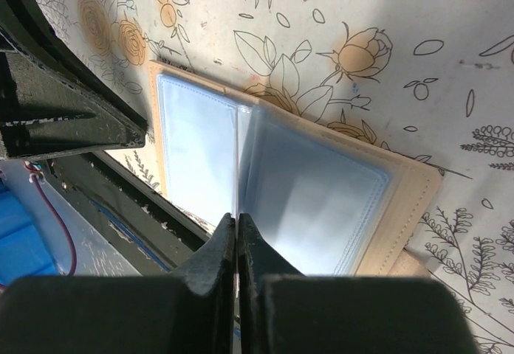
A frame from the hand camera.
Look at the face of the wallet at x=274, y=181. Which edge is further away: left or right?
left
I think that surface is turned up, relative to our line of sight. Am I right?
no
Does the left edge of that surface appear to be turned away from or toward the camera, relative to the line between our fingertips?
away
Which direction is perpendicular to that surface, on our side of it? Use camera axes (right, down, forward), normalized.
(-0.59, 0.42, -0.69)
